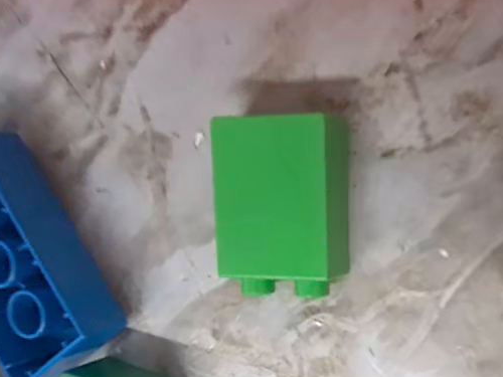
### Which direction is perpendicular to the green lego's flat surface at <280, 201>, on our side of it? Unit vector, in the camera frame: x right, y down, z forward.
(-0.48, 0.01, -0.88)

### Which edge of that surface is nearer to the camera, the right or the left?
Right

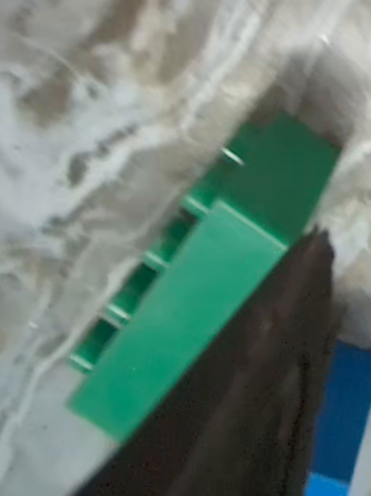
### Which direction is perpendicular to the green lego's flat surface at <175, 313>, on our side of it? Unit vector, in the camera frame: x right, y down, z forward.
(-0.41, 0.59, -0.70)

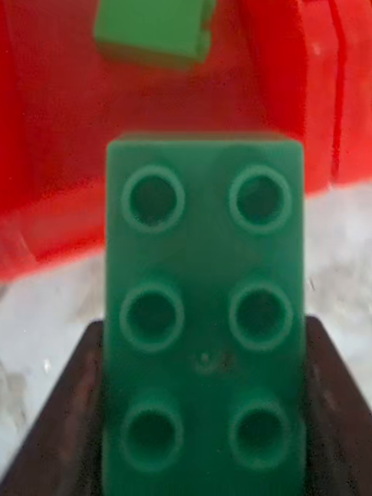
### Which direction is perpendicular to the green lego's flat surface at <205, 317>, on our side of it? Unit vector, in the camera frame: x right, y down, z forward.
(-0.01, 0.19, -0.98)

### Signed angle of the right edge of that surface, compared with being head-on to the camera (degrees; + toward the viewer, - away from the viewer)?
-2

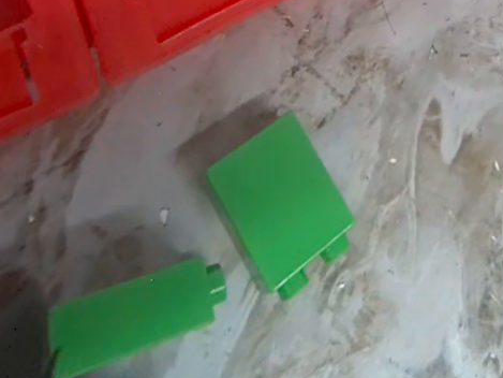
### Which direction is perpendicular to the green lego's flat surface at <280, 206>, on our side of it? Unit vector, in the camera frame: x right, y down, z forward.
(0.17, -0.11, -0.98)

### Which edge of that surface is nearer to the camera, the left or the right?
Left

